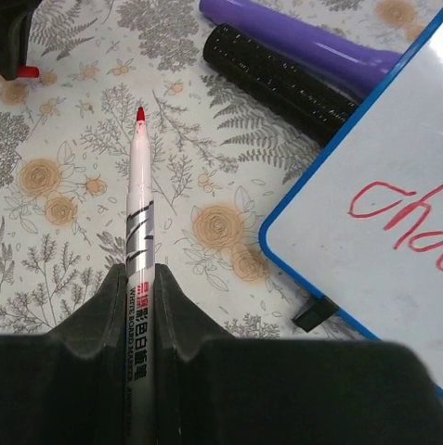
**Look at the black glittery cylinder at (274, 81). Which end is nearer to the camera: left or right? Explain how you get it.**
Ends: left (209, 35); right (340, 128)
Axis, right to left (right, down, forward): (-0.73, -0.67, 0.14)
Result: the right end

